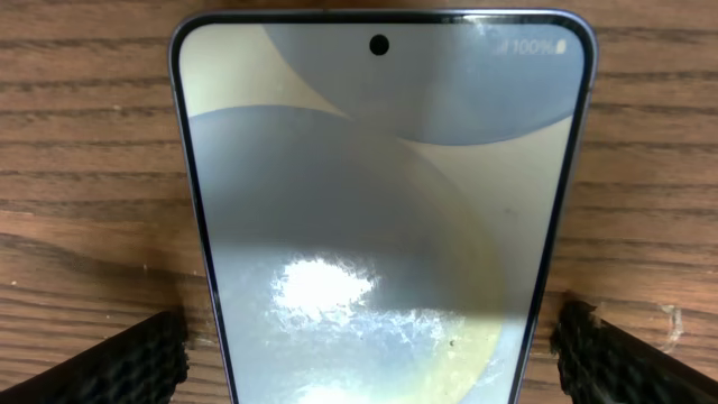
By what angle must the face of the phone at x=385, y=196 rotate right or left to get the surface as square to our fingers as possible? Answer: turn it right by 1 deg
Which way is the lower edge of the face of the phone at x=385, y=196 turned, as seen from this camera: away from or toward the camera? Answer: away
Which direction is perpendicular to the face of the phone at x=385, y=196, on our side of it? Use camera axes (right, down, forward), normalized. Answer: (-0.02, 0.38, -0.93)
